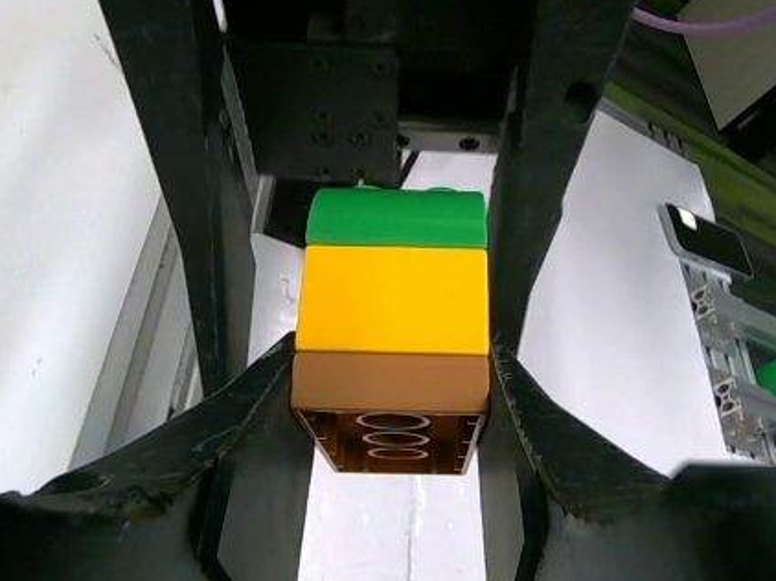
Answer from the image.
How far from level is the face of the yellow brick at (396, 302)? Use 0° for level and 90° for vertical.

32 deg

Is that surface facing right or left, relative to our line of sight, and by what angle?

left by 2 deg

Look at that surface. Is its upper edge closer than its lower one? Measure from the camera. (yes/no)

no

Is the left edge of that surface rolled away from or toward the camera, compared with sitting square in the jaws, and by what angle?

0 deg

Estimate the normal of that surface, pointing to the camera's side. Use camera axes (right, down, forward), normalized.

x=-0.04, y=-0.43, z=-0.90

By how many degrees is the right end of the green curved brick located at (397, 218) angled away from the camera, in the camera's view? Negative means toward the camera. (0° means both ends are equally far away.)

-4

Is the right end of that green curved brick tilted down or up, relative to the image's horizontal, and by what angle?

down by 2 deg

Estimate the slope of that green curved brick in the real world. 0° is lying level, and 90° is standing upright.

31 deg

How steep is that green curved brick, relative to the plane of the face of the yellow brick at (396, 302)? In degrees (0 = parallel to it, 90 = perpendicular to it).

1 deg

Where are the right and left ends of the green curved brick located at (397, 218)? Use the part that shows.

(486, 221) and (307, 216)

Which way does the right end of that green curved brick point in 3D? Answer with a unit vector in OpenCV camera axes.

x=1.00, y=0.03, z=-0.07

